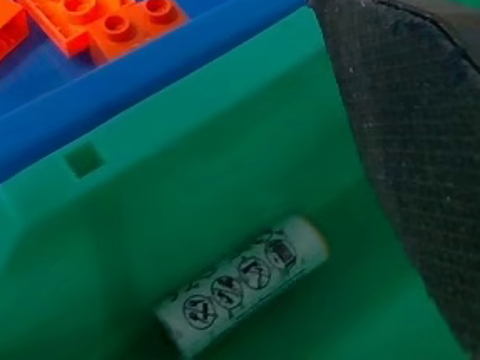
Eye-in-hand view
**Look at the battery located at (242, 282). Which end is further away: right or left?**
The right end

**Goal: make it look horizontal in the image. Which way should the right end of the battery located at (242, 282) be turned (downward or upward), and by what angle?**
Turn it downward by 36°

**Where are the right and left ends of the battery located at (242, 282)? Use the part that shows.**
(315, 228) and (169, 336)

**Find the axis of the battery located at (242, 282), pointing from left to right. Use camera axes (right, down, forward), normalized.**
[0.76, -0.56, 0.35]

